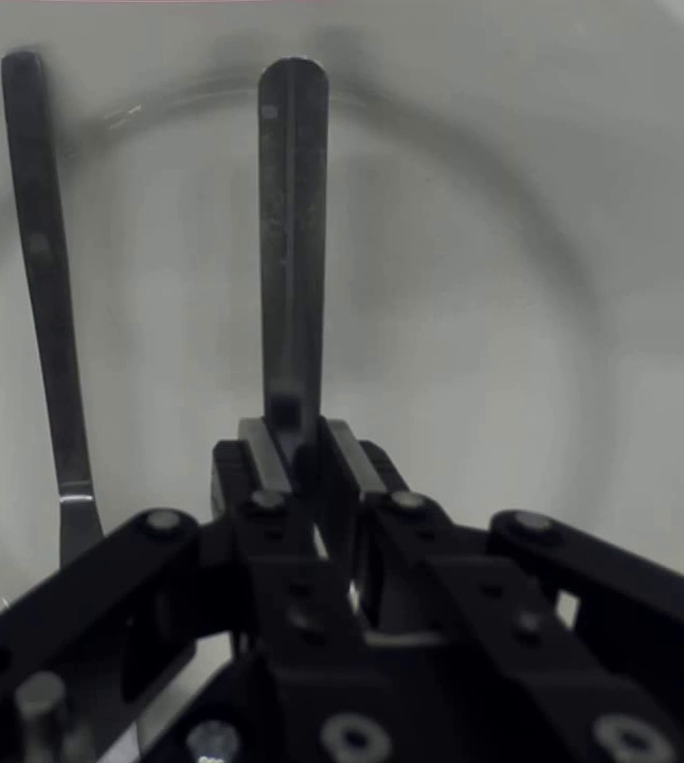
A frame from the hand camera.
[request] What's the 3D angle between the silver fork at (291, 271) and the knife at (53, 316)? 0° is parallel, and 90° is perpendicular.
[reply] 7°.
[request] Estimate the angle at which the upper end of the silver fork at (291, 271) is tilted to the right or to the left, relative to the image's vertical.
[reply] 0°.
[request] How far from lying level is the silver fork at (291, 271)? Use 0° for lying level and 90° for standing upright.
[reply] 1°.
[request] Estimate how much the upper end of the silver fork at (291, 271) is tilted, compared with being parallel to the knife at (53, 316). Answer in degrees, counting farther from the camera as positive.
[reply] -1
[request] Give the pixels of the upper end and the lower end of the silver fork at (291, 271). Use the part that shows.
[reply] (291, 58) and (292, 467)
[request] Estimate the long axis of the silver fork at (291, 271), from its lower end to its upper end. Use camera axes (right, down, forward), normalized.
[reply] (0.01, -0.99, -0.10)
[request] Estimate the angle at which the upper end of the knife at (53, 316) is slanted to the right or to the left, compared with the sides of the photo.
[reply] Left by 8°.
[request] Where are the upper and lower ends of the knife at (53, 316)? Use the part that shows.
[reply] (16, 49) and (87, 563)
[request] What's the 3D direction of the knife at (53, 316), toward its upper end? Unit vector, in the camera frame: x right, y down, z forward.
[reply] (-0.11, -0.99, -0.09)
